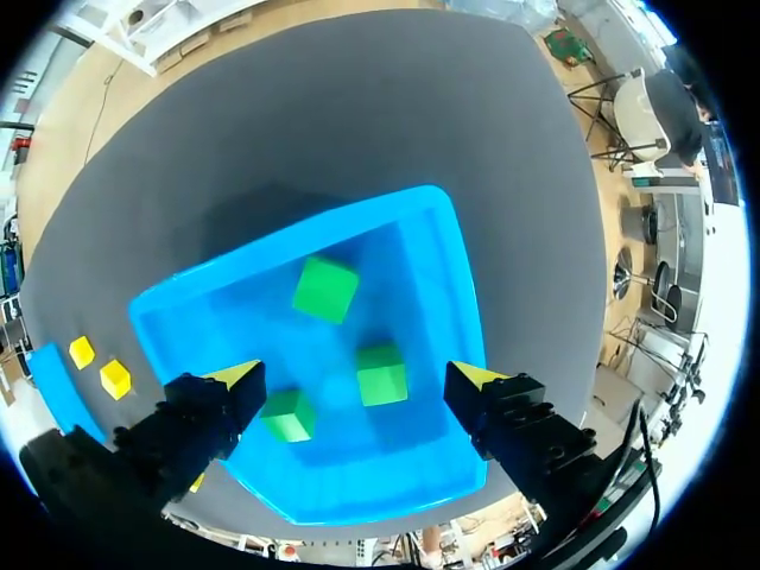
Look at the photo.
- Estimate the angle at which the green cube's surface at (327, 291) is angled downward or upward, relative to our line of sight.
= downward by 14 degrees
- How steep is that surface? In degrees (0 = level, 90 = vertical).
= 2 degrees
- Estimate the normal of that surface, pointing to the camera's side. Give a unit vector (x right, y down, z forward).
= [0.14, 0.21, -0.97]
